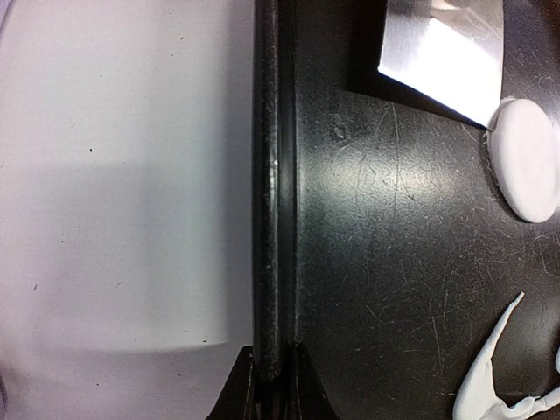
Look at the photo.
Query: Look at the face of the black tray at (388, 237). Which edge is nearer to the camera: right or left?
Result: left
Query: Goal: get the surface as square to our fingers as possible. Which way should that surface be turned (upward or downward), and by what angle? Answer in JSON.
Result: {"turn": "down", "degrees": 24}
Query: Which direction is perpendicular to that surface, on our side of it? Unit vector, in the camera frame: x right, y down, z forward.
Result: (0.13, 0.05, -0.99)
